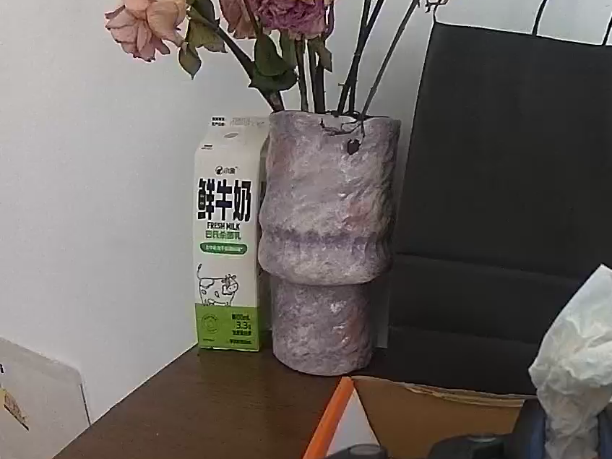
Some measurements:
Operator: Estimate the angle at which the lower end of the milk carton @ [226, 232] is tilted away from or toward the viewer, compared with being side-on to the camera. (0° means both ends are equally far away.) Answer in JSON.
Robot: {"direction": "away", "degrees": 11}
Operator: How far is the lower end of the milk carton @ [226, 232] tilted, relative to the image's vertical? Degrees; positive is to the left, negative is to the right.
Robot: 1
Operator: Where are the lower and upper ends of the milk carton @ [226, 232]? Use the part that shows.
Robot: [230, 351] and [233, 114]
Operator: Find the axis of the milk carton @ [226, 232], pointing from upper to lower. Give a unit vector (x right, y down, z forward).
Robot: (-0.04, 0.99, 0.17)
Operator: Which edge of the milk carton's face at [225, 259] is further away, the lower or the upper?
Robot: lower
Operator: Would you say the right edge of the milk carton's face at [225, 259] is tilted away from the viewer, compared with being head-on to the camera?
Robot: no
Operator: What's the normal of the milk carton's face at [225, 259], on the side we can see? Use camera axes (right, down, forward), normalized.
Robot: (-0.16, 0.17, -0.97)
